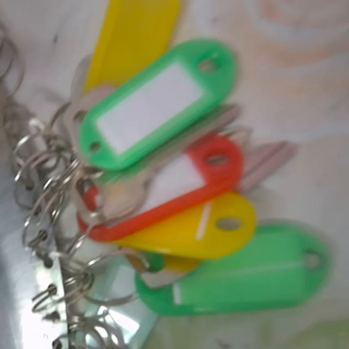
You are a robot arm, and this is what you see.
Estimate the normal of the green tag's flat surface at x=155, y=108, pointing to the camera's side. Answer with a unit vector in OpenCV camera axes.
(0.12, -0.35, -0.93)
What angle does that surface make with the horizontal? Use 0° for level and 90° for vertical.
10 deg
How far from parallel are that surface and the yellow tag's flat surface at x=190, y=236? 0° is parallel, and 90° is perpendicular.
8 deg
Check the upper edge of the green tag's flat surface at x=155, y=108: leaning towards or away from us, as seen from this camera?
away from us
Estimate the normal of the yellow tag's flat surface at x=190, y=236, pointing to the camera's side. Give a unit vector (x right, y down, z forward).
(0.01, -0.26, -0.97)
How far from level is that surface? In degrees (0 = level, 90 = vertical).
2 deg
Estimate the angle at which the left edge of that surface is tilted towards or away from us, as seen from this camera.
towards us by 4 deg
